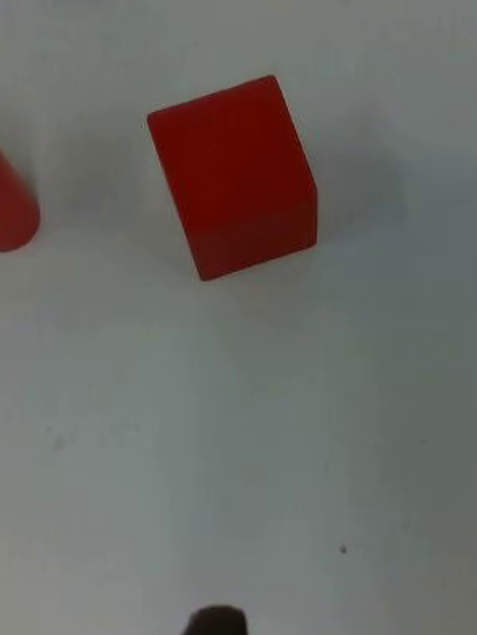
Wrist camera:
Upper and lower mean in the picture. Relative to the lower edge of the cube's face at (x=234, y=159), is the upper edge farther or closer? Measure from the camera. farther
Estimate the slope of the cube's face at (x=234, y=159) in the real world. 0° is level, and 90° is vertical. 1 degree
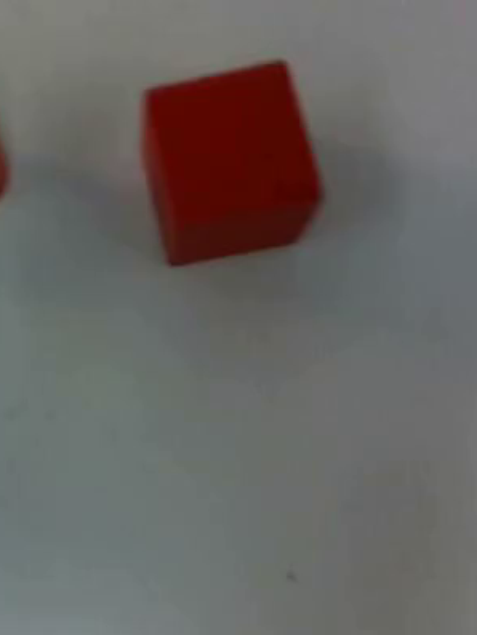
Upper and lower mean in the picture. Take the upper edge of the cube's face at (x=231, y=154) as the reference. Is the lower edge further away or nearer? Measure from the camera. nearer
